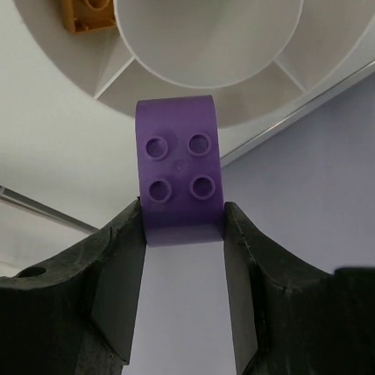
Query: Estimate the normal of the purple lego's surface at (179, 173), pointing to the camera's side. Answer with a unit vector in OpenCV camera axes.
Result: [0.03, 0.03, -1.00]
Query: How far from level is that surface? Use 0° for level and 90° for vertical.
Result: 50°
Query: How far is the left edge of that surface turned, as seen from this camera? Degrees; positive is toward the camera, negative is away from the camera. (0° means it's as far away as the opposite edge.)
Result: 0
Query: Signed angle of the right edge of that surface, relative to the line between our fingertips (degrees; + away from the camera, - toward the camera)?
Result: 4
